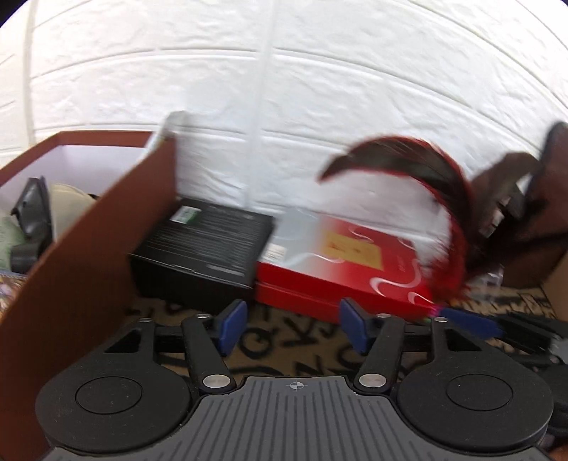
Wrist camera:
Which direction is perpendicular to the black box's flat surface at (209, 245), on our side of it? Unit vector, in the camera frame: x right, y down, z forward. x=0.17, y=-0.80, z=-0.57
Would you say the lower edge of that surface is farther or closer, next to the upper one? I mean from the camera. Closer.
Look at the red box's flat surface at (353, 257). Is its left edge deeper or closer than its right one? Closer.
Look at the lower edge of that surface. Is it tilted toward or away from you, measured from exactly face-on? Toward me.
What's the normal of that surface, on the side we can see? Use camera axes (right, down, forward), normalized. x=0.22, y=-0.81, z=-0.54
